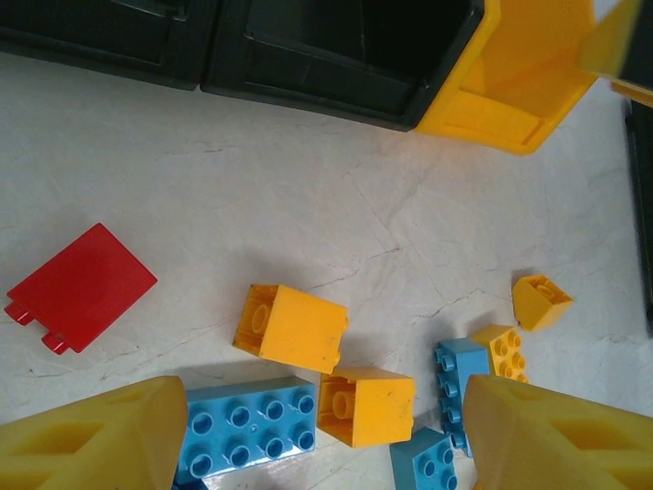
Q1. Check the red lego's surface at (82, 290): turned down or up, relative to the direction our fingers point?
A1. Up.

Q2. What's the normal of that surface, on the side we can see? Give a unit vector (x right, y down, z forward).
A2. x=0.54, y=-0.07, z=-0.84

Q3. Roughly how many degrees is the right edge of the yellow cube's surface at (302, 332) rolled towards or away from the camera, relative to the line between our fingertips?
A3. Away from the camera by 32 degrees.

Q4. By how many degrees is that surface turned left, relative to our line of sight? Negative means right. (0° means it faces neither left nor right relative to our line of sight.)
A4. -30

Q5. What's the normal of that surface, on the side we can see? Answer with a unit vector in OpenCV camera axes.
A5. x=0.54, y=-0.08, z=-0.84

